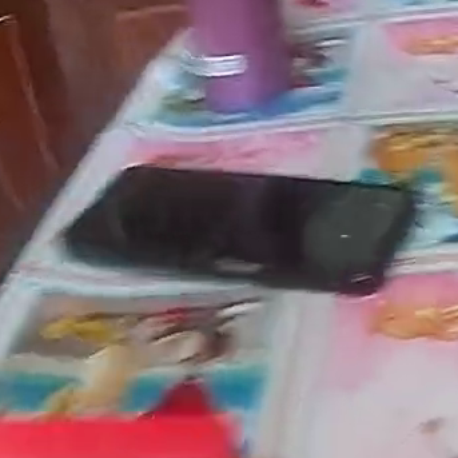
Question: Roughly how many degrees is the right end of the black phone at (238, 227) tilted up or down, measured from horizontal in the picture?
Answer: down by 5°

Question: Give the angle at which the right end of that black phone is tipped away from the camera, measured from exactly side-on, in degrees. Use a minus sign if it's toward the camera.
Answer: -26

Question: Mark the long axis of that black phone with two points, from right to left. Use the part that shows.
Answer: (411, 244) and (66, 213)

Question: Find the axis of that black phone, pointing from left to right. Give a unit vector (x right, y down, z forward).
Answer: [0.90, 0.09, -0.43]

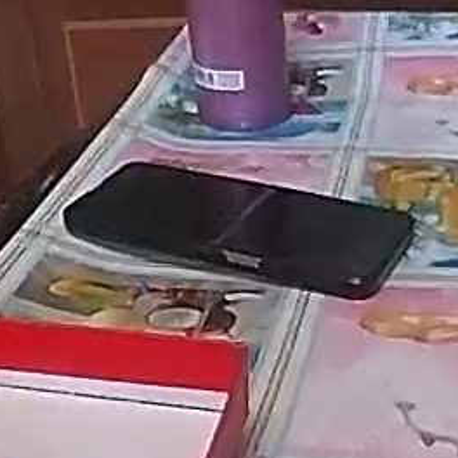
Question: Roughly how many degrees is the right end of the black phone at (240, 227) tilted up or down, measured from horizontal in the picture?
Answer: down by 11°

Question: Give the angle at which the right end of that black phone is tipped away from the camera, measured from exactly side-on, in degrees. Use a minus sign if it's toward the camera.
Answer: -23

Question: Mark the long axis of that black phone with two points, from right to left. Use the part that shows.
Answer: (410, 263) and (67, 193)

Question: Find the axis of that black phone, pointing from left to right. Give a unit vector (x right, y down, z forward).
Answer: [0.91, 0.18, -0.38]

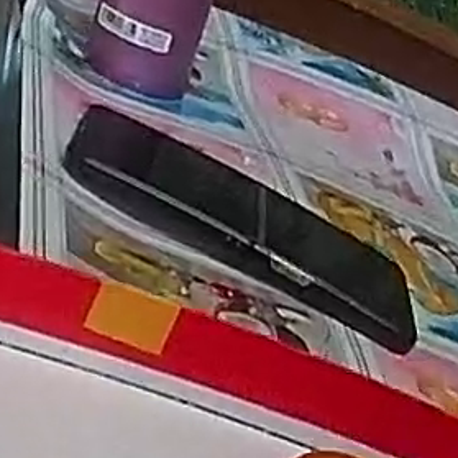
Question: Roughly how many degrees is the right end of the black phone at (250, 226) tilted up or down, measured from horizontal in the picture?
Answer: down by 29°

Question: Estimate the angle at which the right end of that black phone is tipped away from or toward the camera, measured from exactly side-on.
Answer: away by 6°

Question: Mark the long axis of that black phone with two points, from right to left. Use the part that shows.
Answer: (422, 329) and (70, 137)

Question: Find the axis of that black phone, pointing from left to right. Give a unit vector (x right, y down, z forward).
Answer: [0.90, 0.42, 0.09]

